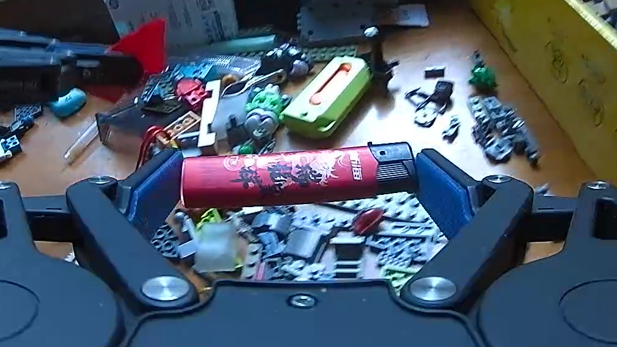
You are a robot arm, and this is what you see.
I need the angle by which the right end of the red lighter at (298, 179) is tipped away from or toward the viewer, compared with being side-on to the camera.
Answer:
3° away
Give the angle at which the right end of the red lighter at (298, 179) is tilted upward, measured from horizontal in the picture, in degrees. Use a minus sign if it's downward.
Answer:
5
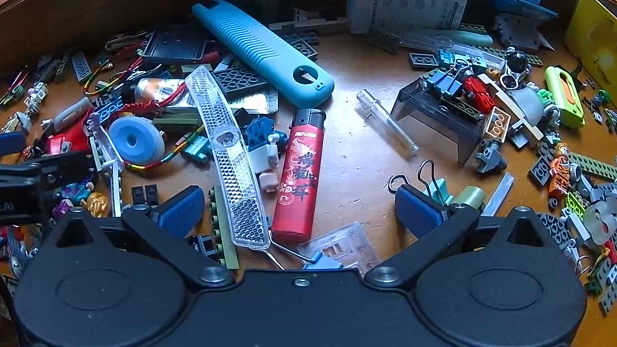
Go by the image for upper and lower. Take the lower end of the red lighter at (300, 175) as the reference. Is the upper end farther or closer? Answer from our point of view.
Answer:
farther
